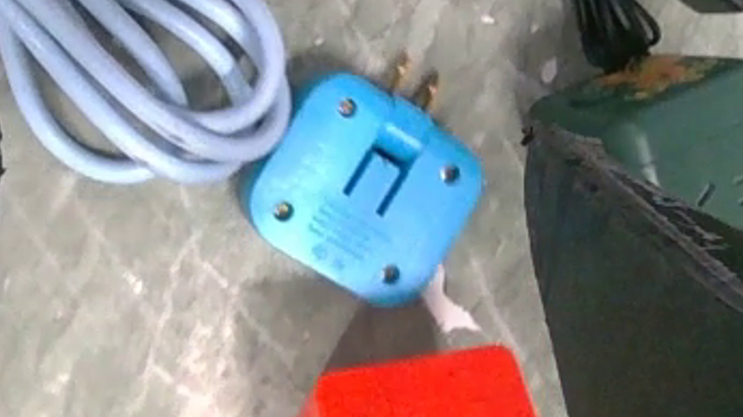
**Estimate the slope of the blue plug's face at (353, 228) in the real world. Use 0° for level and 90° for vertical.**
4 deg

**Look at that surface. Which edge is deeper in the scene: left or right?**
right

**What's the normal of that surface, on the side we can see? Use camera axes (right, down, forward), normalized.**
x=0.33, y=0.24, z=-0.91

